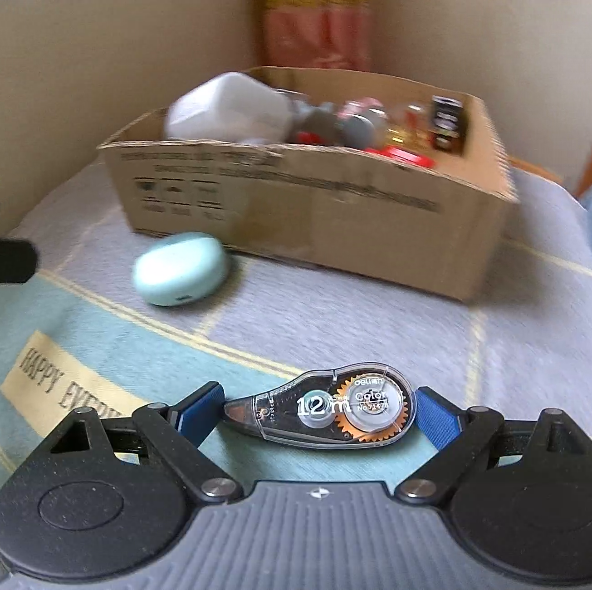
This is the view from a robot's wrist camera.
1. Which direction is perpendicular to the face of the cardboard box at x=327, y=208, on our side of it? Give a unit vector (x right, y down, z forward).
(-0.34, 0.72, -0.61)
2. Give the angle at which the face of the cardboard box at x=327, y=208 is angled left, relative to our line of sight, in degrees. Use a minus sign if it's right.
19
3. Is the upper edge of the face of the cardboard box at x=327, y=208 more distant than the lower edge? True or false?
false
